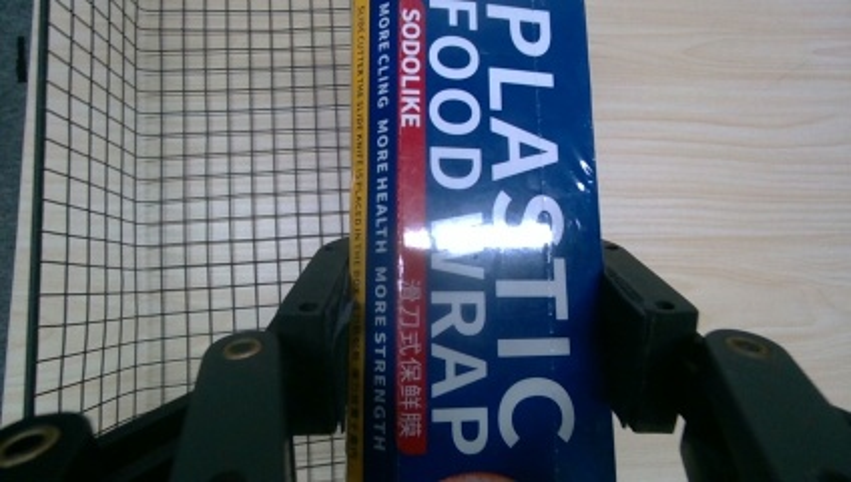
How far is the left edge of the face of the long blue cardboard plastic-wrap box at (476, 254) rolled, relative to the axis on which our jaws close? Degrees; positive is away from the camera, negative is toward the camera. -9
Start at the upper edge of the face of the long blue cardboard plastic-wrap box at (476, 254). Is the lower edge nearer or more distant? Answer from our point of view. Nearer.
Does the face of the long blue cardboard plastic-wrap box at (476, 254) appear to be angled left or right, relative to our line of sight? Right.
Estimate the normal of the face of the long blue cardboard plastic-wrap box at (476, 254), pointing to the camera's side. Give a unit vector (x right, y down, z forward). [0.15, -0.18, -0.97]
